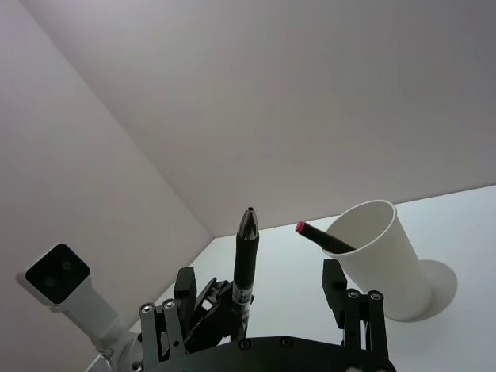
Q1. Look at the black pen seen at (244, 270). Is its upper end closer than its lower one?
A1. yes

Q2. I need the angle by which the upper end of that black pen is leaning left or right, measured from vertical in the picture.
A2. 5° right

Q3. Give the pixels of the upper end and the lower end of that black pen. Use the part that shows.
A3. (249, 207) and (239, 340)

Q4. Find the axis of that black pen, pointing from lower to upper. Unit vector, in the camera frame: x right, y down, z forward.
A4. (0.05, -0.78, -0.63)

